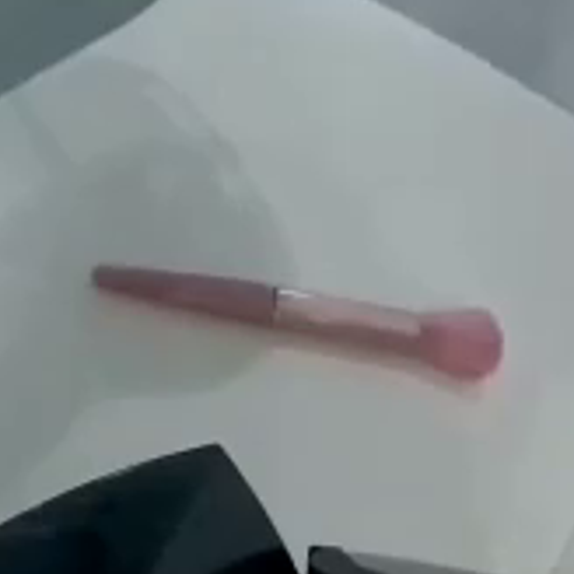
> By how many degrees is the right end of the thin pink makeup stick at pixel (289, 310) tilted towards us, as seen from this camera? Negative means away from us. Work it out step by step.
Ends: right (502, 352); left (92, 272)
Axis, left to right (right, down, forward): [0.97, 0.19, 0.14]
Result: -10
